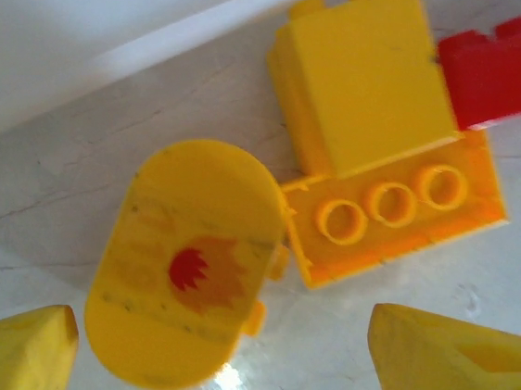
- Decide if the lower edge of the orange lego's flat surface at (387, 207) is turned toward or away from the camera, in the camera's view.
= away from the camera
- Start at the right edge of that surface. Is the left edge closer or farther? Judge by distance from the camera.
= closer
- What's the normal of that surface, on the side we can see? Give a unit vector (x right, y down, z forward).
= x=0.15, y=0.11, z=-0.98
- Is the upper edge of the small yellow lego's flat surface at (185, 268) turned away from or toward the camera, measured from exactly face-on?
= toward the camera
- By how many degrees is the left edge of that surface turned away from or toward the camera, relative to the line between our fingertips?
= toward the camera by 2°
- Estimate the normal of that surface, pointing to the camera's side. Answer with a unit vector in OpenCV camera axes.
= x=0.15, y=0.11, z=-0.98
